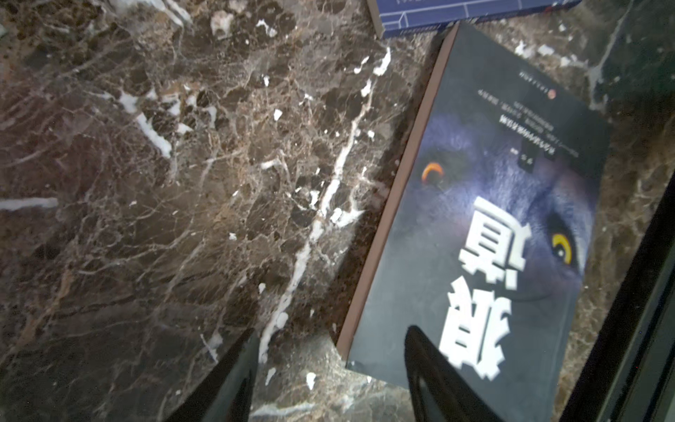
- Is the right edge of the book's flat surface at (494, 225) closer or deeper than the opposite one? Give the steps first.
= Normal (right, down, forward): [0.25, -0.06, -0.97]
Result: deeper
